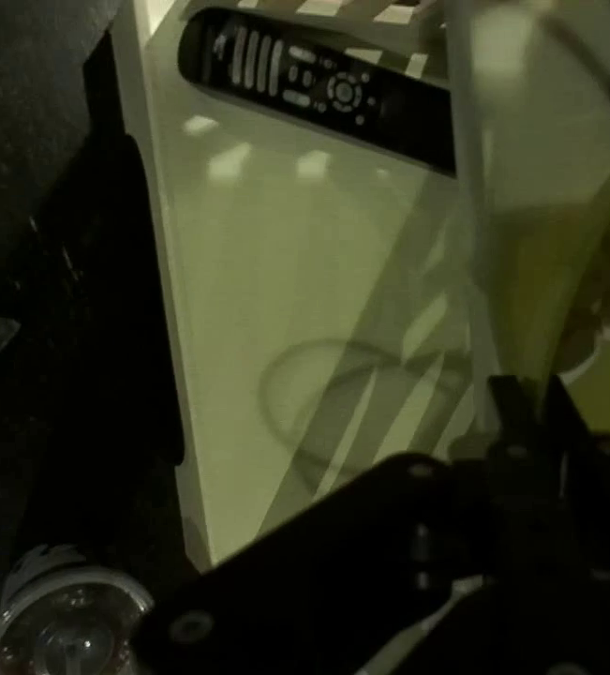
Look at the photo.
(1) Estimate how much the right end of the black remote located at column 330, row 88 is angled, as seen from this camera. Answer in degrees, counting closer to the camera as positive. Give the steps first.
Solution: Ends: right column 465, row 140; left column 182, row 31
Axis, left to right (right, down, forward): [0.91, 0.16, 0.39]
Result: -21
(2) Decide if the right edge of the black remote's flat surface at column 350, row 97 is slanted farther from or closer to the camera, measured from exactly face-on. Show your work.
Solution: Normal (right, down, forward): [0.35, 0.17, -0.92]
Result: farther from the camera
